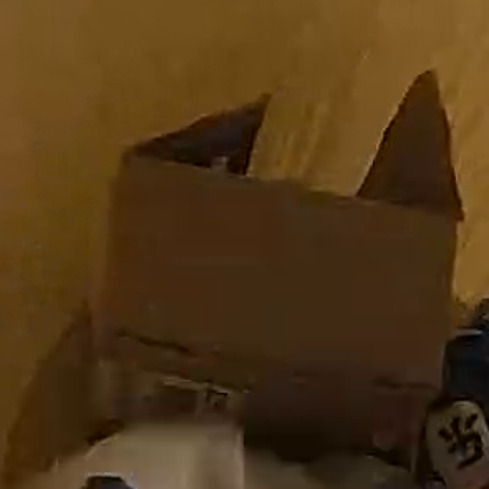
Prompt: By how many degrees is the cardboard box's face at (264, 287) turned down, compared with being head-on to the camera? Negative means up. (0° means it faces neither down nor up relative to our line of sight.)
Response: -10

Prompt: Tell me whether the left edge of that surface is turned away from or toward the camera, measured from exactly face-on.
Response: toward

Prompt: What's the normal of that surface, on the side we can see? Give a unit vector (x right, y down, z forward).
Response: x=0.17, y=-0.21, z=-0.96

